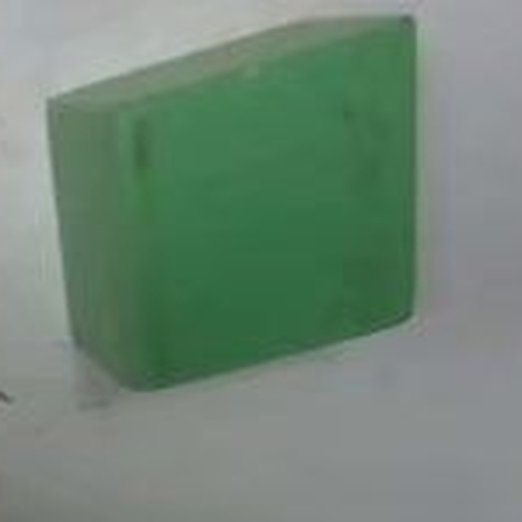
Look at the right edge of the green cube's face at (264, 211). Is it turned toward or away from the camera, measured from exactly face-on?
Away
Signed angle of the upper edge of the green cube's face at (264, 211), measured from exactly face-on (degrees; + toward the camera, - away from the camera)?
10
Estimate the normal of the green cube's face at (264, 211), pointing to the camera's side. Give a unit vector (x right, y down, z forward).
(0.36, 0.19, -0.92)
